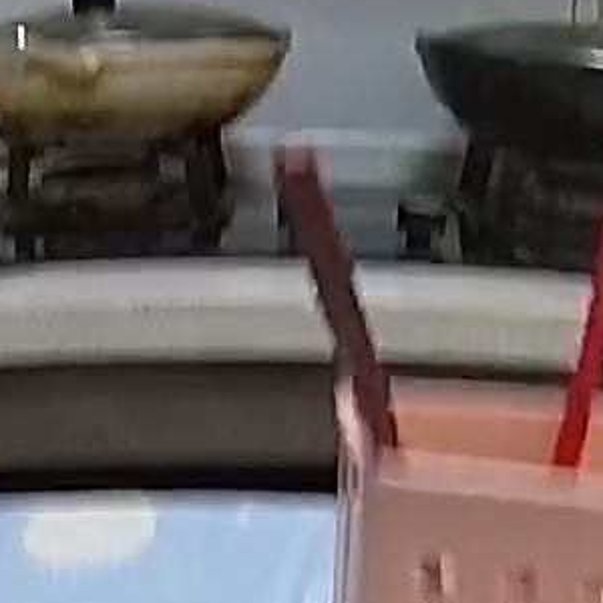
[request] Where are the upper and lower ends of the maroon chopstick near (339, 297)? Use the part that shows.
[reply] (286, 146) and (390, 449)
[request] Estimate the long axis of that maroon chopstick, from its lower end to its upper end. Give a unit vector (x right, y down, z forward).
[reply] (-0.29, -0.83, -0.48)
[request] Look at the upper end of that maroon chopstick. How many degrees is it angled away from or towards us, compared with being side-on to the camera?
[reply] 30° towards us
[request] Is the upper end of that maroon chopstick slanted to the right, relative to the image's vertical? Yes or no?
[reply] no
